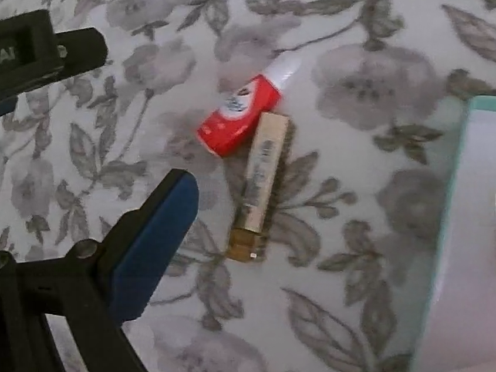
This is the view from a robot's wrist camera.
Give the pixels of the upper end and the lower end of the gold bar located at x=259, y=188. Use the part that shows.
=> x=276, y=113 and x=244, y=262
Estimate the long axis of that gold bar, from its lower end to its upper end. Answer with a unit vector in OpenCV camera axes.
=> [0.23, -0.97, 0.05]
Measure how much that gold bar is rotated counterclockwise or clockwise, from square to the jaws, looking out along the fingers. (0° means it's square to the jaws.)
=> CW by 12 degrees
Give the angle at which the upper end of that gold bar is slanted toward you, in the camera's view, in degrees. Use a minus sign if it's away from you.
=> -3
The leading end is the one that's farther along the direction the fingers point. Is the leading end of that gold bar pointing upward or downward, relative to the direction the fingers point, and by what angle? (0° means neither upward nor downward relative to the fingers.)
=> up by 50 degrees
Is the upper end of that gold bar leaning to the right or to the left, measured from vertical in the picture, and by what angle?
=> right by 12 degrees
